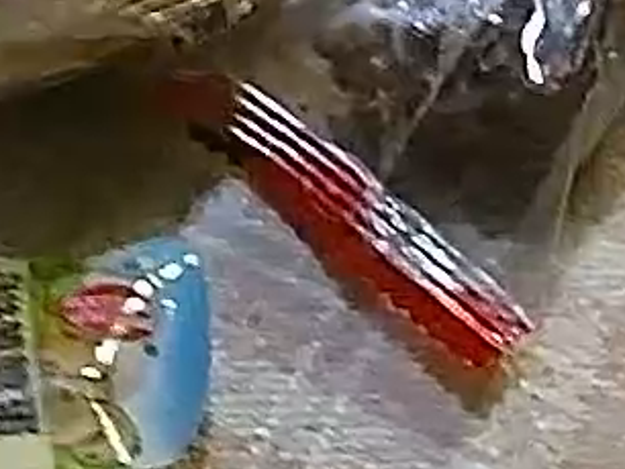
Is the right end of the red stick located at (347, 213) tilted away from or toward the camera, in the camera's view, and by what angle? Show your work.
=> Ends: right (512, 359); left (177, 72)
Axis, left to right (right, down, forward): (0.70, 0.61, -0.36)
Result: 21 deg toward the camera
